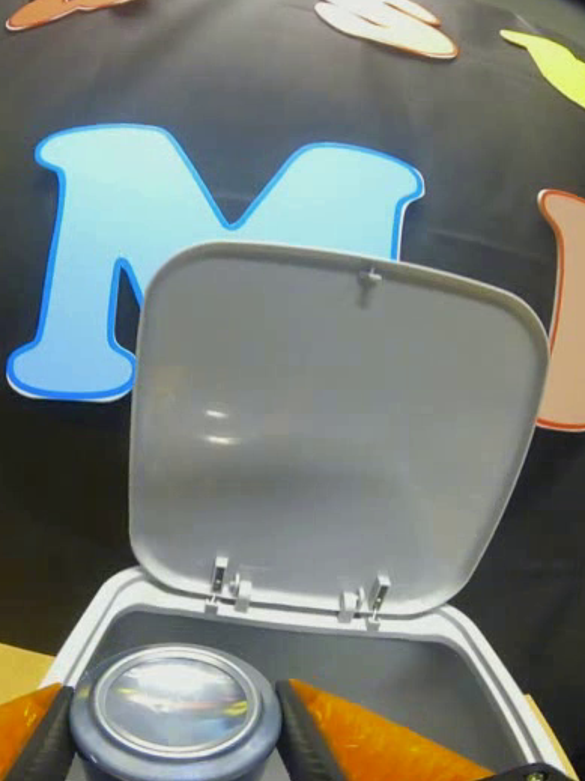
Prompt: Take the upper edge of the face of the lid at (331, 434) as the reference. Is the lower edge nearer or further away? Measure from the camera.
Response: further away

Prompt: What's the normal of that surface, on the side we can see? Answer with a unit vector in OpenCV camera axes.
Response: x=0.04, y=0.23, z=-0.97

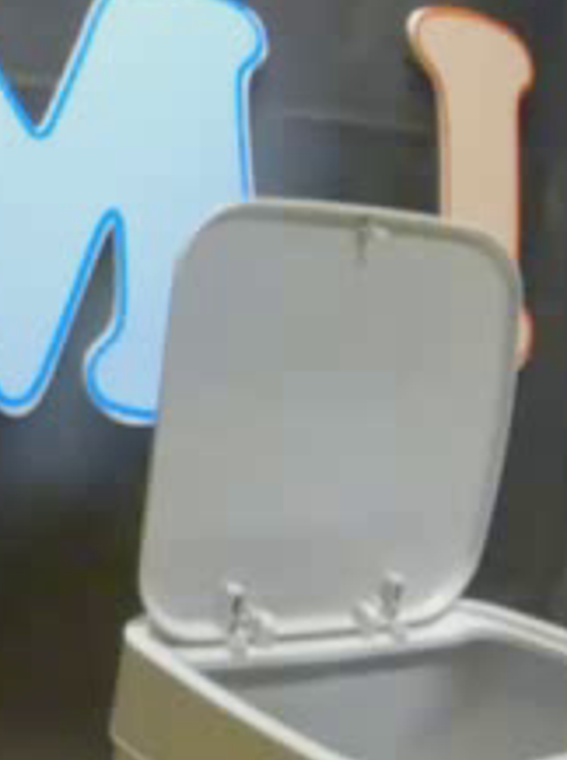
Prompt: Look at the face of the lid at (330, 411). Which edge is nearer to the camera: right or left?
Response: the left edge

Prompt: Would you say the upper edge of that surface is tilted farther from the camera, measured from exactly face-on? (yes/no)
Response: no

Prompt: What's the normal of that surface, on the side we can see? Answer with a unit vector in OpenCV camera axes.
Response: x=0.60, y=0.20, z=-0.77

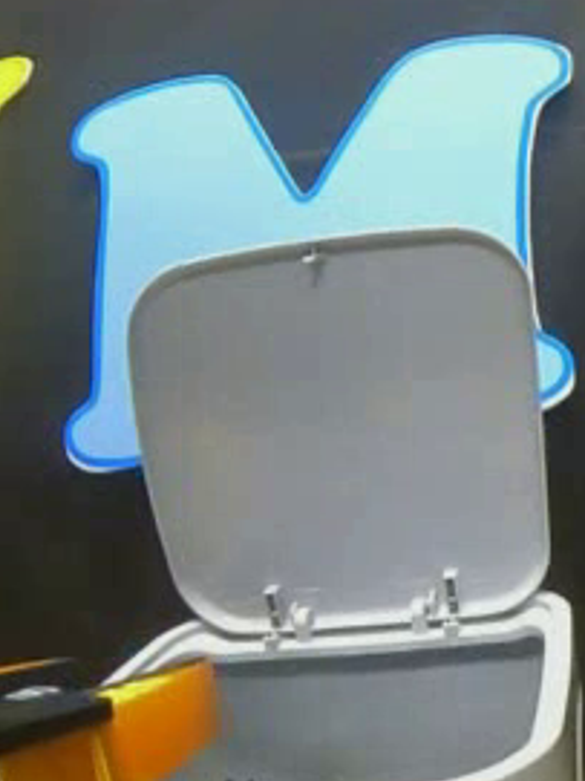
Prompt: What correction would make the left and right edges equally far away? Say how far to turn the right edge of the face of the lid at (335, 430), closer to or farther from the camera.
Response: turn it 17 deg farther from the camera

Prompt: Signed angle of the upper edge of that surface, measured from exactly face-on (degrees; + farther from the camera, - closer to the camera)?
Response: -14

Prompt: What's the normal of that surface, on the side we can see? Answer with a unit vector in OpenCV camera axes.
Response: x=-0.33, y=0.19, z=-0.92

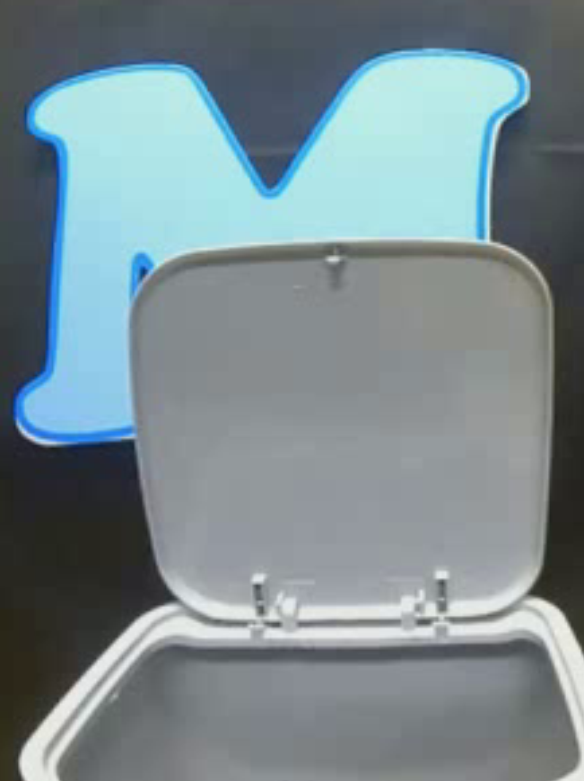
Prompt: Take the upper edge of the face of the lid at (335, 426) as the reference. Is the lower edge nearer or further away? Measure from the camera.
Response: further away

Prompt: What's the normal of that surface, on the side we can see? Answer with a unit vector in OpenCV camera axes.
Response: x=-0.19, y=0.20, z=-0.96

